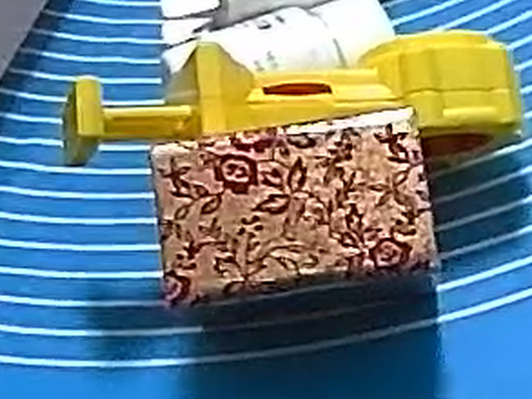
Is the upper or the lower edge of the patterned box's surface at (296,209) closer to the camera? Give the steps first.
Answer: Normal (right, down, forward): x=-0.12, y=-0.19, z=-0.97
Result: lower
